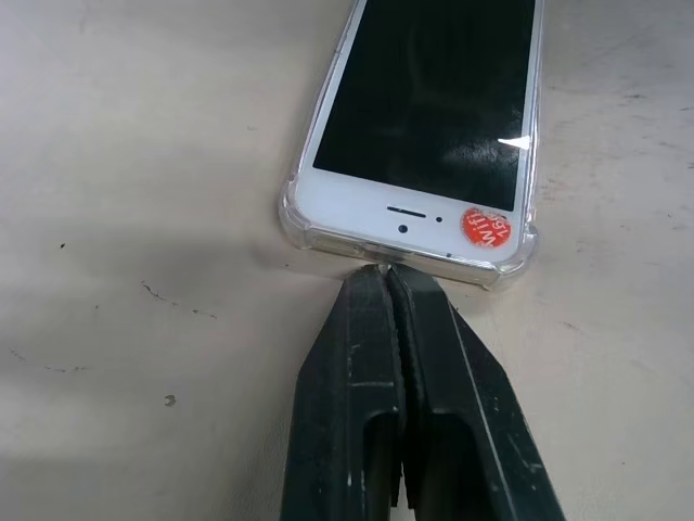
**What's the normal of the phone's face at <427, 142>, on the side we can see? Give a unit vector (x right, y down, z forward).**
(0.04, -0.39, -0.92)

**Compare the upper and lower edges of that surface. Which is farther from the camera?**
The upper edge.

